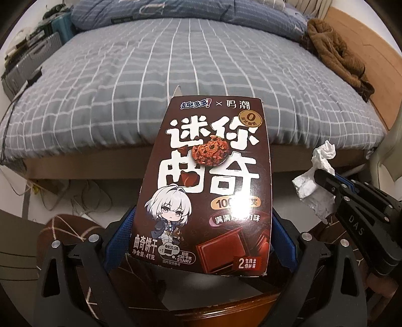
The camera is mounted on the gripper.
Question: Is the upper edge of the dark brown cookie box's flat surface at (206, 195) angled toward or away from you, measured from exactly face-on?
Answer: away

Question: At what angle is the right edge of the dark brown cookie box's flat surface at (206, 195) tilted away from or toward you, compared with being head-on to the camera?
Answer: 6 degrees toward

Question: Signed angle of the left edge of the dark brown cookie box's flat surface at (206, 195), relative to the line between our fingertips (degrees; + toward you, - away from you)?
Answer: -9

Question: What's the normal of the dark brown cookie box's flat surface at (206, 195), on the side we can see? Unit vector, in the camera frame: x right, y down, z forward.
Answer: [-0.14, -0.47, -0.87]

